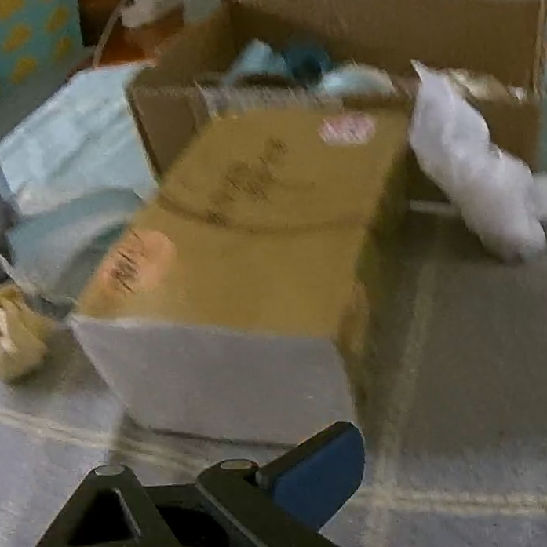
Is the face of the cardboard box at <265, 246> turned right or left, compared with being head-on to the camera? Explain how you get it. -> Normal (right, down, forward): (-0.20, -0.73, -0.66)
Result: Left.
